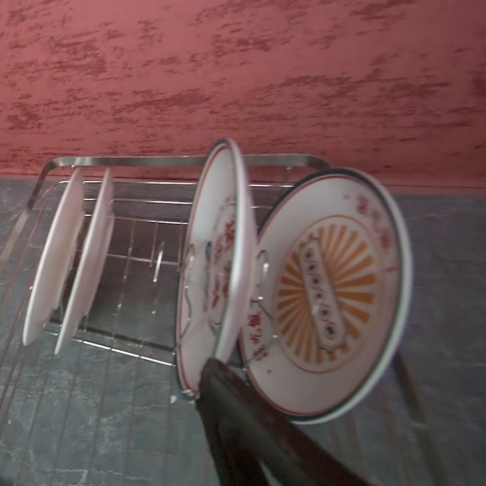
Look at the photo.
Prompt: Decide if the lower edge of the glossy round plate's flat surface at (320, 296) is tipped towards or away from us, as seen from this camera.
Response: Towards.

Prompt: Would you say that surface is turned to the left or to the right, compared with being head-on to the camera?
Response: Left.

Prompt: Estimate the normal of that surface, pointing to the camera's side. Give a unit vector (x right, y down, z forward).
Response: x=-0.89, y=-0.26, z=-0.37

